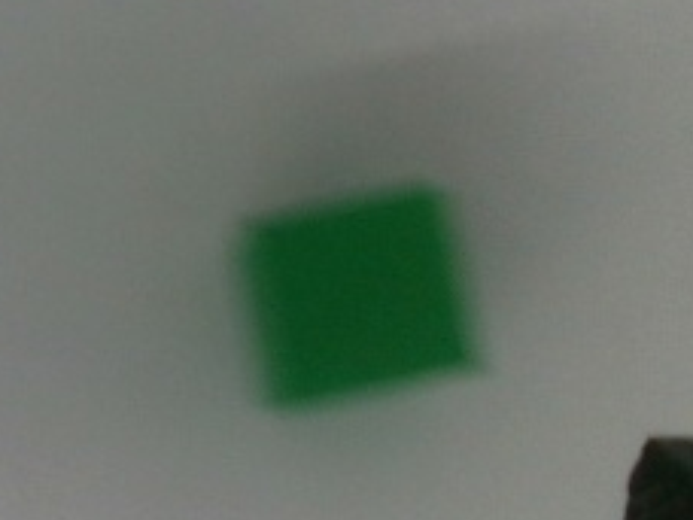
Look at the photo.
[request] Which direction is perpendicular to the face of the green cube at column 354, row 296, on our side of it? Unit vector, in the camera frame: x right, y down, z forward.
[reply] [0.19, -0.13, -0.97]
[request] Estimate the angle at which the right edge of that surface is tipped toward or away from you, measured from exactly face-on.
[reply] away by 11 deg
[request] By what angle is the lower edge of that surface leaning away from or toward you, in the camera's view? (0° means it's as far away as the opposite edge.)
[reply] toward by 6 deg
